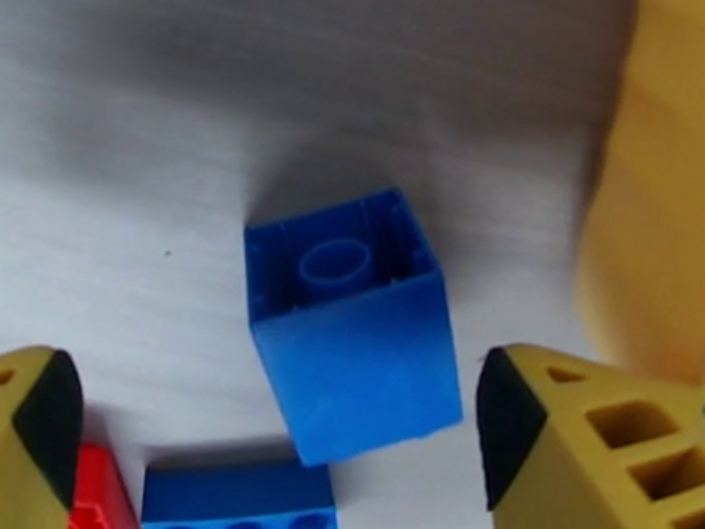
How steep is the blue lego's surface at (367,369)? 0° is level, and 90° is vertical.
3 degrees
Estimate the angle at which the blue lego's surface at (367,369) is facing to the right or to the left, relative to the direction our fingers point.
right by 7 degrees
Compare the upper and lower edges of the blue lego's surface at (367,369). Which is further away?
lower
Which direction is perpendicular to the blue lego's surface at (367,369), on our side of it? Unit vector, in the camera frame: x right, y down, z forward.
(0.20, 0.50, -0.84)
